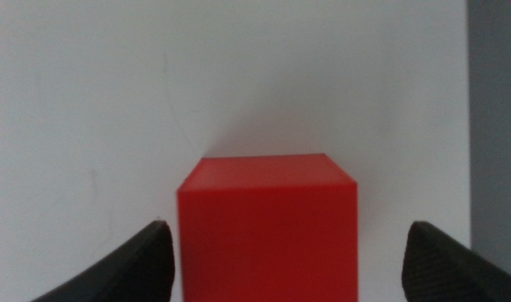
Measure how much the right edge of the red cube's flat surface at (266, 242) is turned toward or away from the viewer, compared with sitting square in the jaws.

away from the viewer by 3 deg

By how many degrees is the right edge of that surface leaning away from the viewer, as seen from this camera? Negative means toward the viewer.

3

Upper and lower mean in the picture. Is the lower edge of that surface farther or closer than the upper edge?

farther

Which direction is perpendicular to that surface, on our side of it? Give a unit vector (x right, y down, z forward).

x=0.01, y=0.15, z=-0.99

